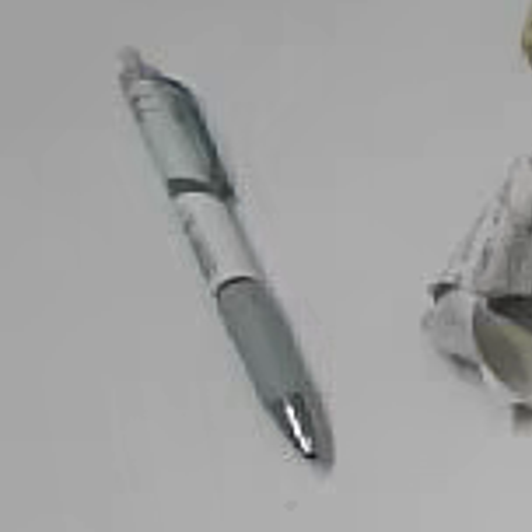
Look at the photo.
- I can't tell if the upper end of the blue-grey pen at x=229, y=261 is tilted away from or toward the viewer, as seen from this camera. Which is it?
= Away from the viewer
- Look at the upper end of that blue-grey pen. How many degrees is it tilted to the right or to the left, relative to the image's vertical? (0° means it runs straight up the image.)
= To the left by 23°
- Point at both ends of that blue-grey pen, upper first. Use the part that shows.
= x=137, y=47 and x=316, y=462
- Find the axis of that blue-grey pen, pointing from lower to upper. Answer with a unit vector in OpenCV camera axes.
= [-0.25, -0.68, 0.69]
